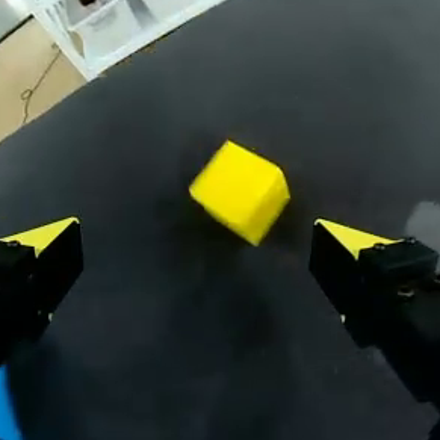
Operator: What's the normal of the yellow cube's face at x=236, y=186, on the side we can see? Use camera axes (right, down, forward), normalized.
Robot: x=-0.25, y=-0.24, z=-0.94
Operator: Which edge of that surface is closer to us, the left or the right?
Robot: the right edge
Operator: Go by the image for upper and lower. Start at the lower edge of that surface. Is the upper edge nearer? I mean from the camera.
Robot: no
